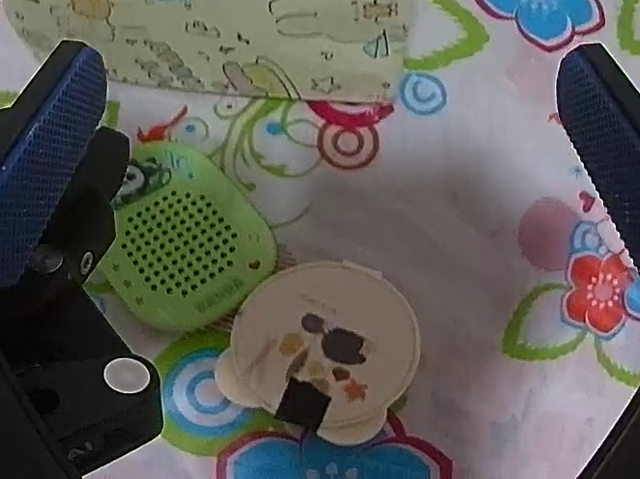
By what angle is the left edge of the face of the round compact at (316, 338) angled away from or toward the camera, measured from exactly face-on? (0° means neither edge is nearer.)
away by 2 degrees

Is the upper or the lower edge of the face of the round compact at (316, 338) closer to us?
lower

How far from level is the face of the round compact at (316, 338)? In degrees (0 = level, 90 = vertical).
1 degree

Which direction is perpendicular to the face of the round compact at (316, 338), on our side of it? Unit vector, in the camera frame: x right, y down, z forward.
[-0.03, -0.33, -0.94]

